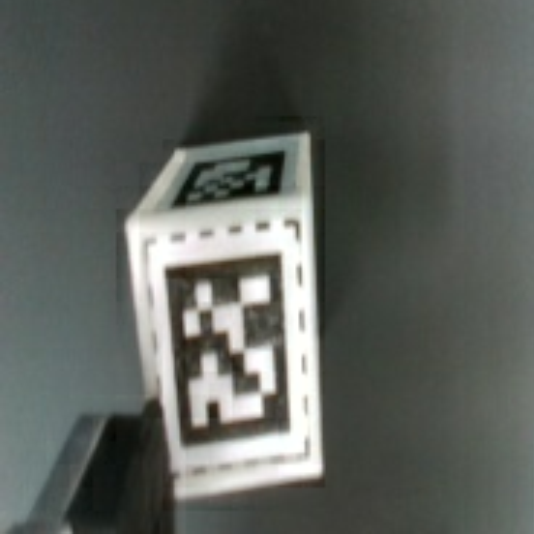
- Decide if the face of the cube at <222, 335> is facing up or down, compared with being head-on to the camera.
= Down.
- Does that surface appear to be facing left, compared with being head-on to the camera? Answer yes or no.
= Yes.
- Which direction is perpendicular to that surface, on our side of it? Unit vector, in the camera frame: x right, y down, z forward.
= x=-0.12, y=0.38, z=-0.92
